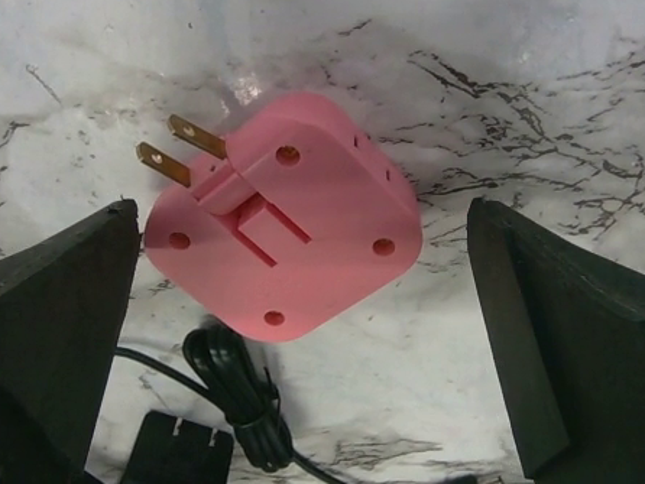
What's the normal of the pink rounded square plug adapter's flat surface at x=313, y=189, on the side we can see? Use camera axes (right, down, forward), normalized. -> (-0.04, 0.66, -0.75)
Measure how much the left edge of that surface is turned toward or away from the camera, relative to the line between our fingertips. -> Away by 1°
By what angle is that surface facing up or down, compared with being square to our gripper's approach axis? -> Up by 18°
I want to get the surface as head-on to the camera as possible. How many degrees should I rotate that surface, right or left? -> Turn it right by 4°
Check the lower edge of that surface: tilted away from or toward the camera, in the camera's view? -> Away
